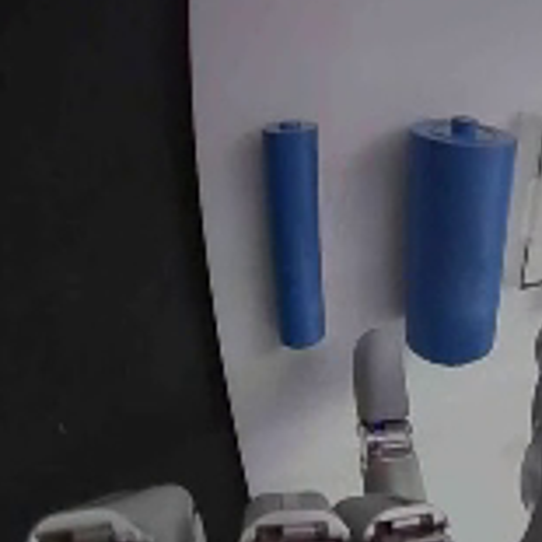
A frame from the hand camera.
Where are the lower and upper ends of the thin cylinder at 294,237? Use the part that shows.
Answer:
304,348 and 287,122
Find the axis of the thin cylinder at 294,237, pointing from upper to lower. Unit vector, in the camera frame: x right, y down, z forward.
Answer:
x=0.14, y=0.88, z=0.45
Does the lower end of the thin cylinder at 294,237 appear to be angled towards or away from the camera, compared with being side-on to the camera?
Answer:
Away from the camera.
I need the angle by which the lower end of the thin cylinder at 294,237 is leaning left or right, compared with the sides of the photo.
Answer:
4 deg right.
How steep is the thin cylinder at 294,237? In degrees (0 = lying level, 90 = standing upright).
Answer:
3 deg.
